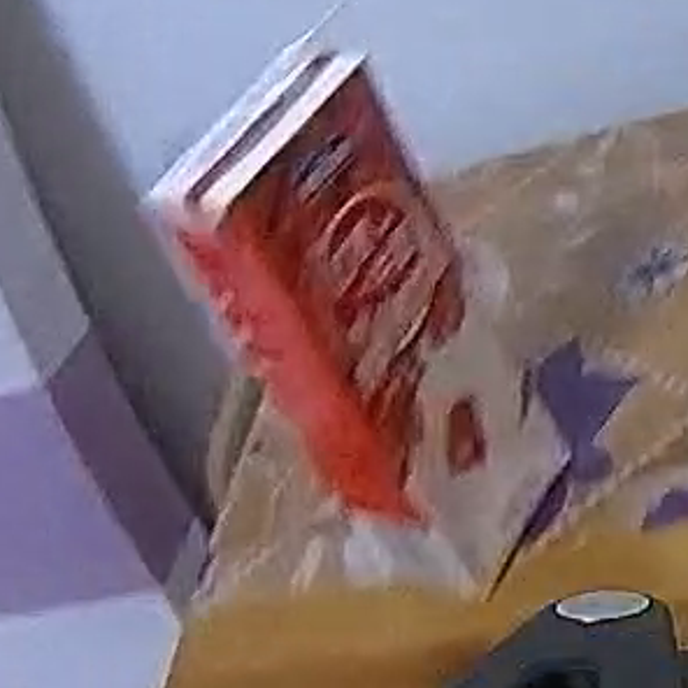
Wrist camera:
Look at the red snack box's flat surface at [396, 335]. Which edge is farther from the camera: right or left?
right

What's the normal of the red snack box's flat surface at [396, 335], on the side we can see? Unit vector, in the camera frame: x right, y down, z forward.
(0.65, 0.09, -0.76)

